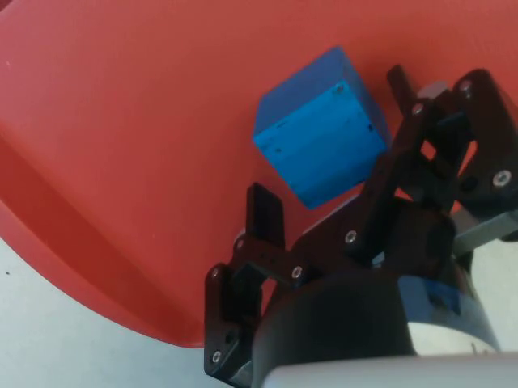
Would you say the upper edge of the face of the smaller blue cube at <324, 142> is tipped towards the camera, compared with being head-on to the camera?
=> Yes.
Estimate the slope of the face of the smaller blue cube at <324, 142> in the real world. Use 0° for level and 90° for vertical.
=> 3 degrees.
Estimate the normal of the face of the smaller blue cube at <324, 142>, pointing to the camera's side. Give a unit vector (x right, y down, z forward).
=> x=-0.11, y=0.54, z=-0.83
